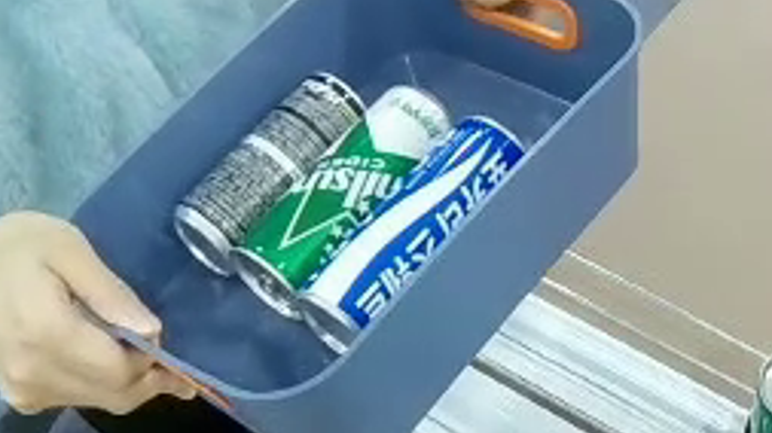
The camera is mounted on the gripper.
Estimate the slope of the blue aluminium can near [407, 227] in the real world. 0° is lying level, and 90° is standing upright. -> 2 deg
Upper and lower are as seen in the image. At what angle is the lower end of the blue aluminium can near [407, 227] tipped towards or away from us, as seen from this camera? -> towards us by 24 deg
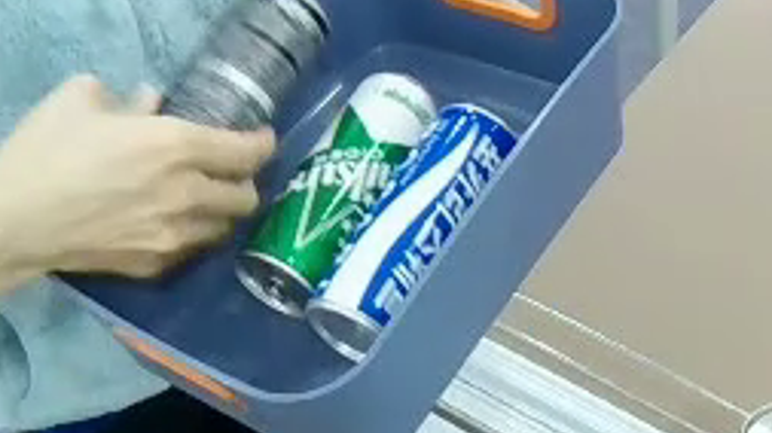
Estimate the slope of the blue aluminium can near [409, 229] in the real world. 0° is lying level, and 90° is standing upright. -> 3 deg
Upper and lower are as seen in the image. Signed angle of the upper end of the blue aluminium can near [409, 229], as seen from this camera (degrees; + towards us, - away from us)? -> -27
